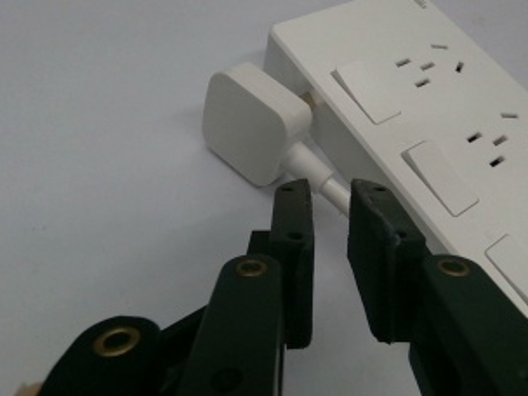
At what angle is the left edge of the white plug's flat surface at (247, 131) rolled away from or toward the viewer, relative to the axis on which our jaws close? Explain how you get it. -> Normal (right, down, forward): [-0.61, 0.50, -0.61]
Line between the fingertips: [0.99, 0.00, -0.11]
Result: 33° away.
